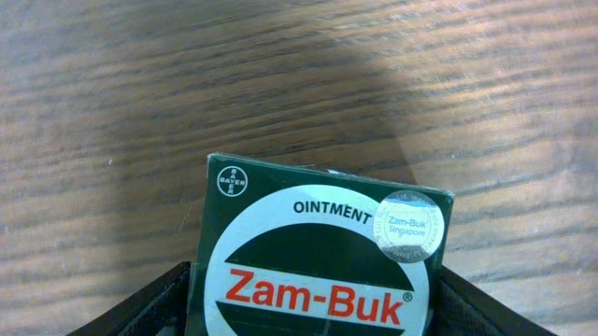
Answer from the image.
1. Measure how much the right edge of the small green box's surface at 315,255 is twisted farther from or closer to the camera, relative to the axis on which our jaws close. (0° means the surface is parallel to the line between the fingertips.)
0°
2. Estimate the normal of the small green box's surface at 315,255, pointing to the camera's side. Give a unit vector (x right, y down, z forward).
x=-0.01, y=-0.02, z=-1.00
